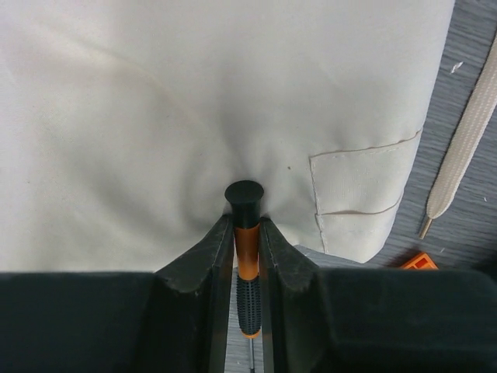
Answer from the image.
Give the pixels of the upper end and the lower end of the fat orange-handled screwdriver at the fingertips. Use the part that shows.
(242, 180) and (252, 372)
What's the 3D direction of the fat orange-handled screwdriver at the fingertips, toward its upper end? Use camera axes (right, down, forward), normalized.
[-0.03, -0.86, -0.51]
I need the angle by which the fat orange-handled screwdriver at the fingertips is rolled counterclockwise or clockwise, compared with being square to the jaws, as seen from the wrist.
Counterclockwise by 3°
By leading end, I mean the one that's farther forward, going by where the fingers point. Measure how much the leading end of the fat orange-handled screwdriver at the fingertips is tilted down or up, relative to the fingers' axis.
Up by 71°
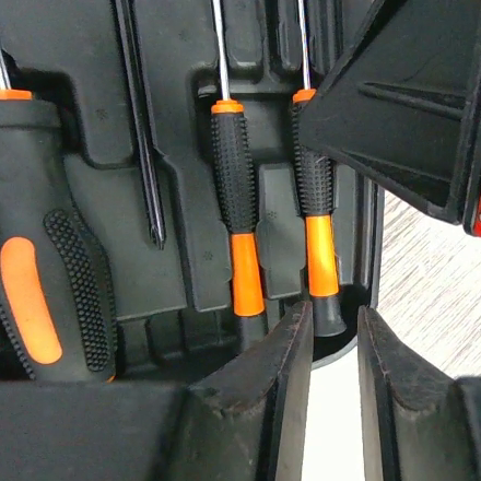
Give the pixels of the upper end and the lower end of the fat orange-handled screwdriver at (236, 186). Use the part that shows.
(215, 0) and (254, 347)
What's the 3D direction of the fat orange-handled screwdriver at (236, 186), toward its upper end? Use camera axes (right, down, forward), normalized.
[-0.11, -0.98, -0.16]
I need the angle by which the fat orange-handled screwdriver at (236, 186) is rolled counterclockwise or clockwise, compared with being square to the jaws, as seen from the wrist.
Counterclockwise by 5°
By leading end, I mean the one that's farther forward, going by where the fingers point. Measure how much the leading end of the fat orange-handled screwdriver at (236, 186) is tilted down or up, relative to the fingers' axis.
Up by 53°
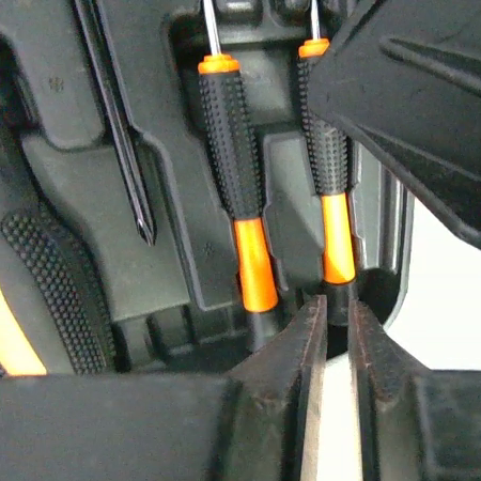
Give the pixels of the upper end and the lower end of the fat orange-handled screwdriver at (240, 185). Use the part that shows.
(205, 0) and (270, 345)
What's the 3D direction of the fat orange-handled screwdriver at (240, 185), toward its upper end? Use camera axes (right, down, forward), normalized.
[-0.18, -0.92, -0.34]
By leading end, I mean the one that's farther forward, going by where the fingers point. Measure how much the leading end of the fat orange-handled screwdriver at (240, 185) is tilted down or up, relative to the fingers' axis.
Up by 64°
